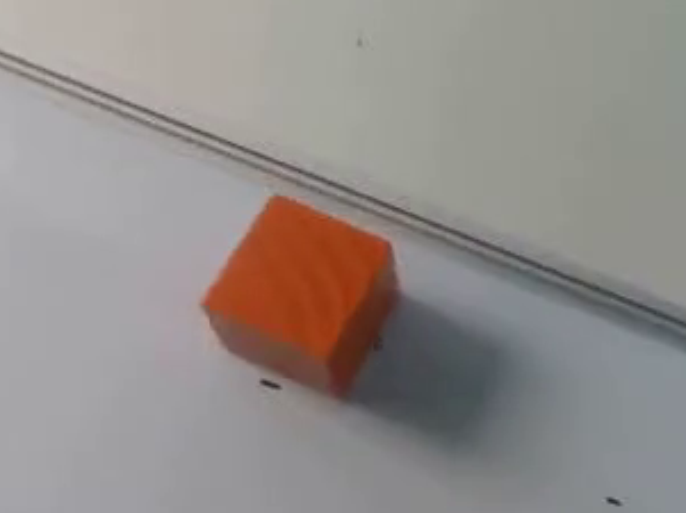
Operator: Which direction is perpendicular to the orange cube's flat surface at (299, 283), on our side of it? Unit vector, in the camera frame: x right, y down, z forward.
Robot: [-0.09, -0.35, -0.93]
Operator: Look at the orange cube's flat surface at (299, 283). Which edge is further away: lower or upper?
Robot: the upper edge
